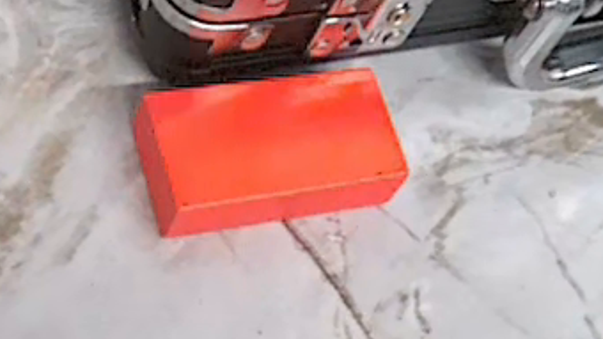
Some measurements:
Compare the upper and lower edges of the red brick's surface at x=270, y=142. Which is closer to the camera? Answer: lower
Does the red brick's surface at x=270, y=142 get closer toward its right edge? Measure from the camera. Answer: no
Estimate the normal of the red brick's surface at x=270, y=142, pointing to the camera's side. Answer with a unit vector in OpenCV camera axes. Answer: [0.32, -0.43, -0.84]
